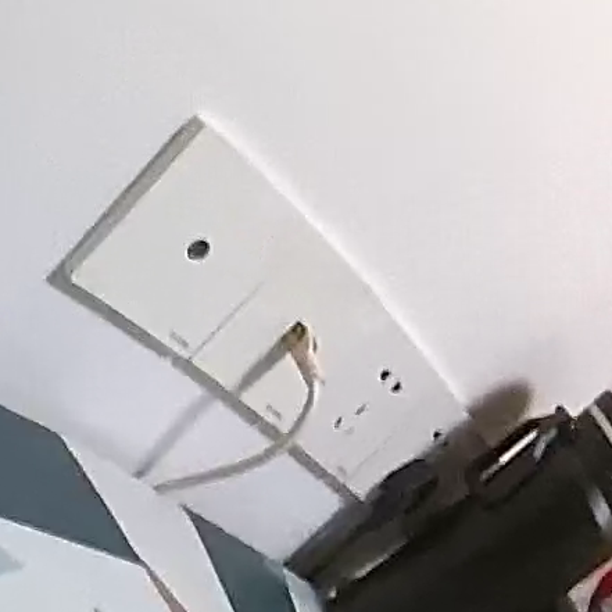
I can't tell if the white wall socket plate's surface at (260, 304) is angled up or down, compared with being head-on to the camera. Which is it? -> down
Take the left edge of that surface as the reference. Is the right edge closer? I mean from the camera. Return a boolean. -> false
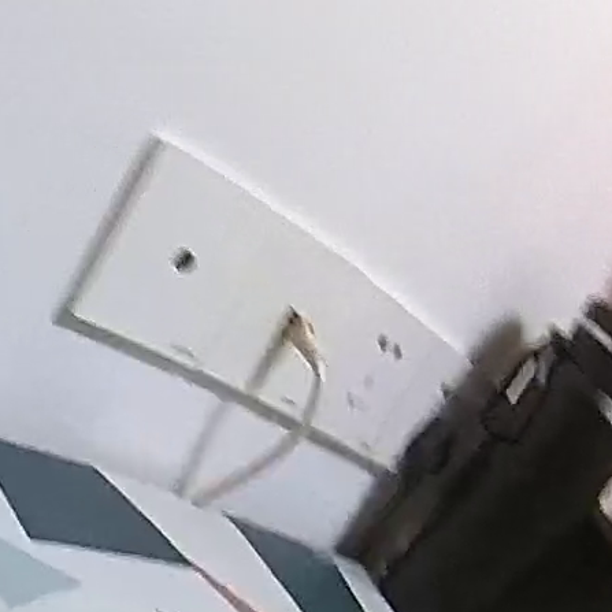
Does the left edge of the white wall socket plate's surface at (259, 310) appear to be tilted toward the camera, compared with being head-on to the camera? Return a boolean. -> true
